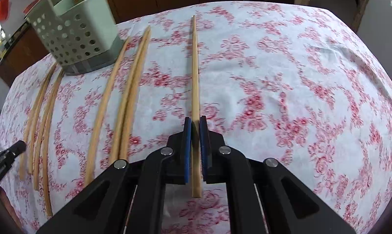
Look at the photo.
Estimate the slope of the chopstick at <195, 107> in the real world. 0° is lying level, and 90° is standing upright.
1 degree
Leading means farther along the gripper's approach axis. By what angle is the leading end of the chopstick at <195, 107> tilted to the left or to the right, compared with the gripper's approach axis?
to the left by 1 degree
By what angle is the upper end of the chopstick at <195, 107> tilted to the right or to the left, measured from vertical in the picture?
to the left by 1 degree
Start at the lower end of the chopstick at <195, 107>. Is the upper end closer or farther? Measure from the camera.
farther
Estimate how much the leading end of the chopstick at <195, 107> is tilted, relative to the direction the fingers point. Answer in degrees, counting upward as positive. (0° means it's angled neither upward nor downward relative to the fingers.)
36
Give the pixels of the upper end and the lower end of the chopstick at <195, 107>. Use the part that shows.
<194, 15> and <196, 197>
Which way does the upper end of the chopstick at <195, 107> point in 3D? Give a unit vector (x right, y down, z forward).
(-0.01, -0.89, 0.45)
